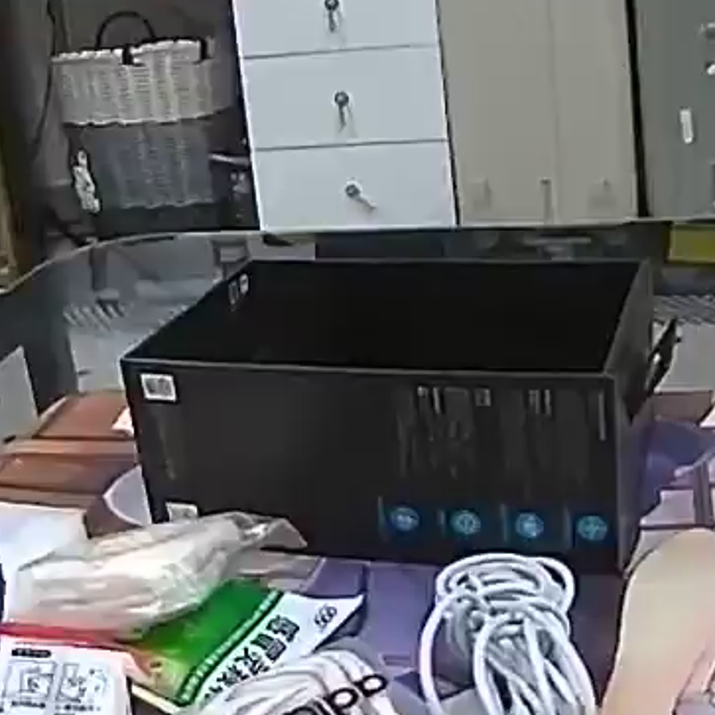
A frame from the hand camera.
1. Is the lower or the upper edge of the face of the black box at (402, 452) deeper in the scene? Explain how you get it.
Normal (right, down, forward): x=-0.32, y=0.37, z=-0.87
Result: the lower edge
